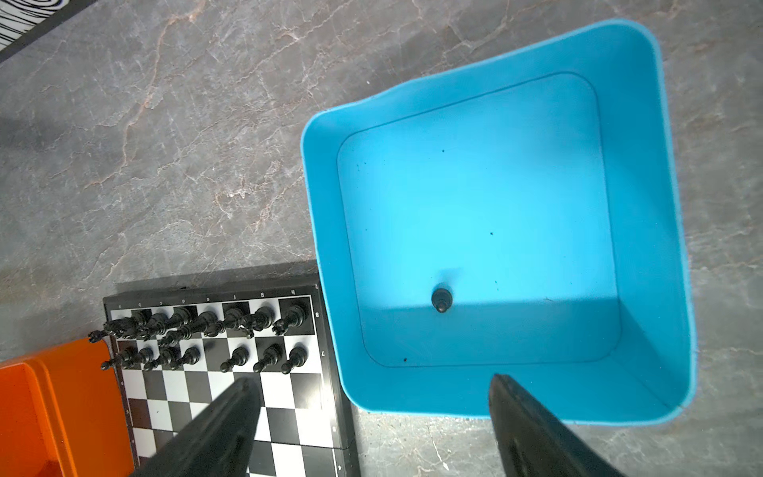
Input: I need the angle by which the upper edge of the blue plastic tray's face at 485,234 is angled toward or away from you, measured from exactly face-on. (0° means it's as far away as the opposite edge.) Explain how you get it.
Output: Normal (right, down, forward): [-0.25, 0.09, -0.96]
Result: 5 deg toward me
